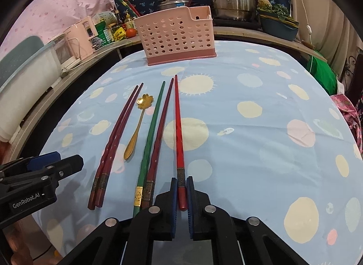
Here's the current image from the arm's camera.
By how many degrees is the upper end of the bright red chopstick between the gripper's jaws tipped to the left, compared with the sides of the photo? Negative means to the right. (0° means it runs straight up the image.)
3

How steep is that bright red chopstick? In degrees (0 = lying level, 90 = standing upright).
1 degree.

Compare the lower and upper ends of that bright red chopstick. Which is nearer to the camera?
The lower end.

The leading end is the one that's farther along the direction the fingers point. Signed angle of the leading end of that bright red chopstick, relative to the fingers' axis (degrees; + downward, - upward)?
-38

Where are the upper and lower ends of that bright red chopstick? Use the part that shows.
x=175, y=75 and x=183, y=211

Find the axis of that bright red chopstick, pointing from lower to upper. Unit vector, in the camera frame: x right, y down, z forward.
x=-0.05, y=-0.73, z=0.68

